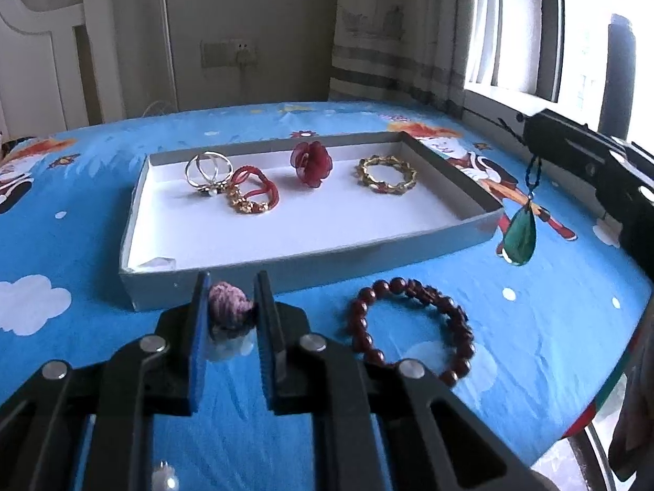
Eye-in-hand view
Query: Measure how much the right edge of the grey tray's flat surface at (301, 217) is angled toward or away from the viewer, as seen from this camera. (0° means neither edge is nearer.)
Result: Away by 6°
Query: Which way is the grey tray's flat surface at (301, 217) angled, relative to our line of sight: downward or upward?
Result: Up
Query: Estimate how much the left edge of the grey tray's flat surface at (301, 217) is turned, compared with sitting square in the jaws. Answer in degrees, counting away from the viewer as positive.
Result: 4
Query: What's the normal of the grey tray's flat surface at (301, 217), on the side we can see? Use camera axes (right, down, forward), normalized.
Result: [0.12, -0.74, -0.66]
